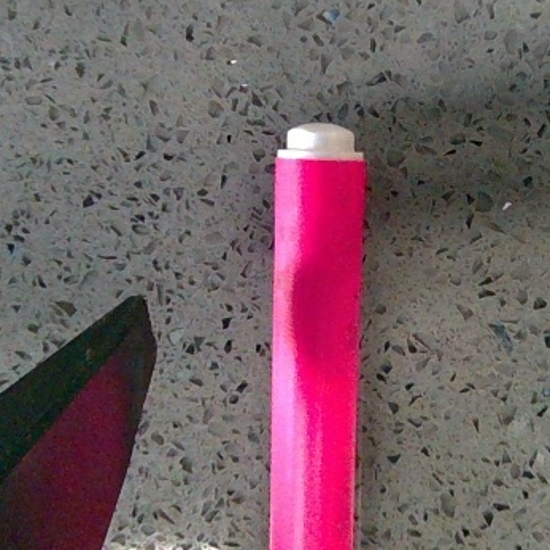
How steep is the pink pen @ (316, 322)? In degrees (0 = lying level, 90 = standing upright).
1 degree.
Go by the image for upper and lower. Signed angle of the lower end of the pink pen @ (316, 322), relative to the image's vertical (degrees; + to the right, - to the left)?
-1
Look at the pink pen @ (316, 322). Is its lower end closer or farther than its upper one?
Farther.
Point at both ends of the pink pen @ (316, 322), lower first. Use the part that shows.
(311, 549) and (320, 124)
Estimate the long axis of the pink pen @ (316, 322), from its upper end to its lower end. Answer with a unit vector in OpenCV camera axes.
x=-0.01, y=0.98, z=0.21
